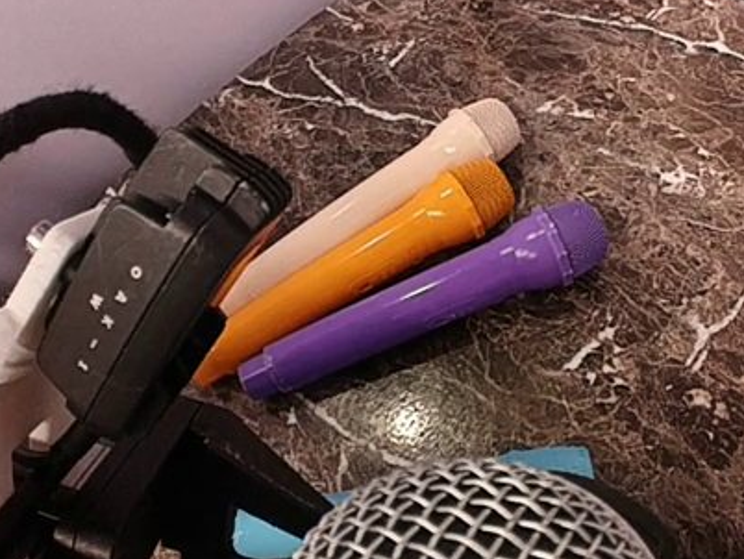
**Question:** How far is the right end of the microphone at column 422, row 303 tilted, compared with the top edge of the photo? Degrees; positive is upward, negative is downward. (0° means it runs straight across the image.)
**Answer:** 24

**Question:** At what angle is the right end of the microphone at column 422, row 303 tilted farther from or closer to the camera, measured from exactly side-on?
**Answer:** 5° closer

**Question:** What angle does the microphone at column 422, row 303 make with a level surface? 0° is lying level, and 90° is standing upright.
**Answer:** 5°

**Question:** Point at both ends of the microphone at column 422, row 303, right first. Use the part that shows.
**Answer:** column 602, row 222 and column 242, row 384

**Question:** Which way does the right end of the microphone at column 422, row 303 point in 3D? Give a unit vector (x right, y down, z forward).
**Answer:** [0.90, -0.41, -0.13]

